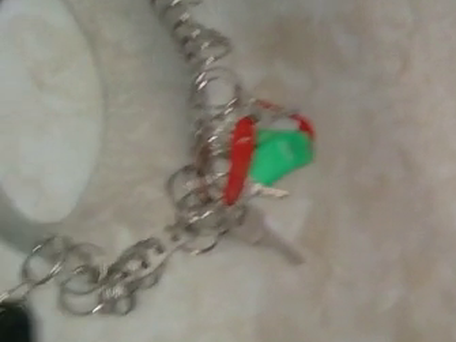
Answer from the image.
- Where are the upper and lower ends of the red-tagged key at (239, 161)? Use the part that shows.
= (247, 117) and (232, 205)
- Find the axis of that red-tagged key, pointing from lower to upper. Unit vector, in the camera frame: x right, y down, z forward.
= [0.15, -0.92, -0.36]
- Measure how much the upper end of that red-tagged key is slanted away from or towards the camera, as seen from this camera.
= Towards by 20°
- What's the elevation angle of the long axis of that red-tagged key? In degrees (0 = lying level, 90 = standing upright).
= 37°
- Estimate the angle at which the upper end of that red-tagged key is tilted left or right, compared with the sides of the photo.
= Right by 10°
